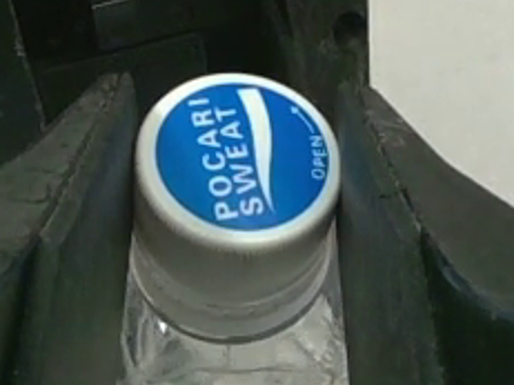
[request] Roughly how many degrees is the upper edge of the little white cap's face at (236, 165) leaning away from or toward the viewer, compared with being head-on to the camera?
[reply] Away from the viewer by 23°
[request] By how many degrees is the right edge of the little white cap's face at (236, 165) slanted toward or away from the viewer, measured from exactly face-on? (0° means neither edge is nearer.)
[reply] Away from the viewer by 2°
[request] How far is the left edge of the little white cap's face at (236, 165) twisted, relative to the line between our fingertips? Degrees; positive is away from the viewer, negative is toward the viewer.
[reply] -2
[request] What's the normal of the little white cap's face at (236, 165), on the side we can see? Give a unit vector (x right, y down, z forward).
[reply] (0.05, -0.37, -0.93)
